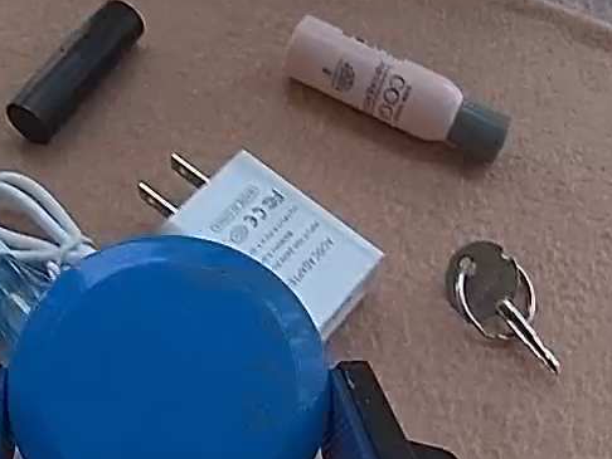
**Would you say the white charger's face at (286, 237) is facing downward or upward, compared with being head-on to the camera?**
Up

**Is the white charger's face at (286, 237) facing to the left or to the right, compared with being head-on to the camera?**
Right

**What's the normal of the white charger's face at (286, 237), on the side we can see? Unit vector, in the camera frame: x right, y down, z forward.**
[0.15, -0.50, -0.85]

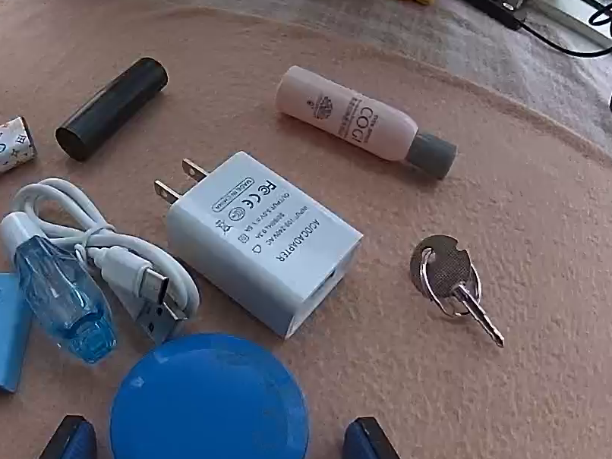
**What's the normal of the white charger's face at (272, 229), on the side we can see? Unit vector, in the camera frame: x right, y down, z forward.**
[0.18, -0.57, -0.80]

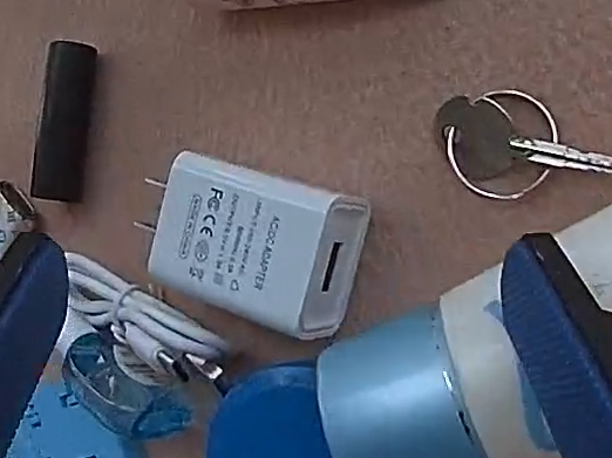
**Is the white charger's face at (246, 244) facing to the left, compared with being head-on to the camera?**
Yes

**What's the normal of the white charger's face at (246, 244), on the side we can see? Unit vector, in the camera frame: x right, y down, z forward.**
[-0.49, -0.03, -0.87]

